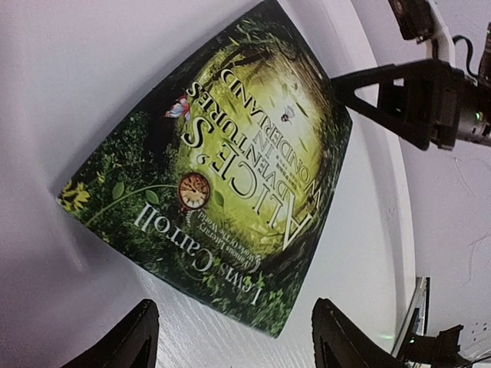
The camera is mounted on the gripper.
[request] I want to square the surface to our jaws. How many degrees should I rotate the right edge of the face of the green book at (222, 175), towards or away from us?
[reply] turn it 41 degrees towards us
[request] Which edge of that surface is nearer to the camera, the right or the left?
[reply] left
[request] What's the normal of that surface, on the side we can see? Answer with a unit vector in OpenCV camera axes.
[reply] (0.66, -0.09, -0.74)
